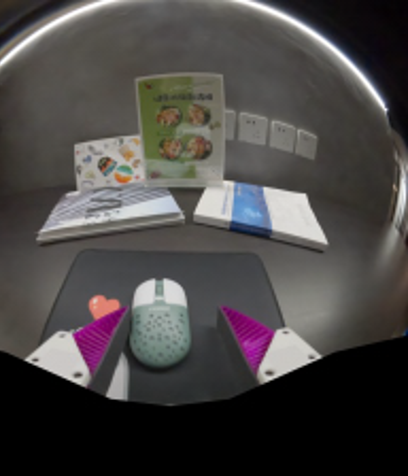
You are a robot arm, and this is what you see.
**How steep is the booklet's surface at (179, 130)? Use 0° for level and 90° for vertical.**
89°

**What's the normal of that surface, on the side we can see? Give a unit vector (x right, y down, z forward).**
[0.03, 0.60, -0.80]

